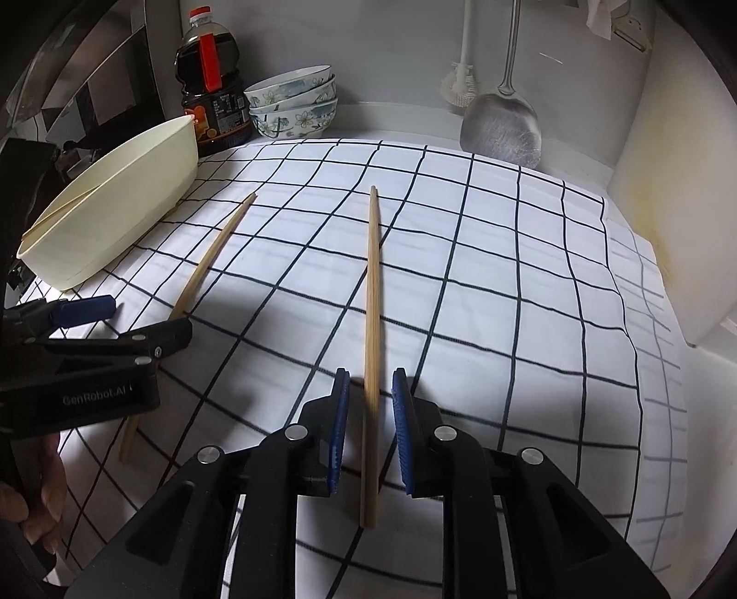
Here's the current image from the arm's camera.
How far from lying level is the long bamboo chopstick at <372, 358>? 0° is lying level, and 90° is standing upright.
0°

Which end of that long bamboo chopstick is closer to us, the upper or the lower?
lower

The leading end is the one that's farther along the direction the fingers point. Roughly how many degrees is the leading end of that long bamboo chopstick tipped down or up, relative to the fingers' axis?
up by 40°

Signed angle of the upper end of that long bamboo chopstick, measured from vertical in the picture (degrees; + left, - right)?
-1

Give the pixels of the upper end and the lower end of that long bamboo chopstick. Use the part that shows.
<375, 186> and <368, 527>

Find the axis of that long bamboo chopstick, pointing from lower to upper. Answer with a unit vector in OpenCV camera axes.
[0.03, -0.78, 0.62]

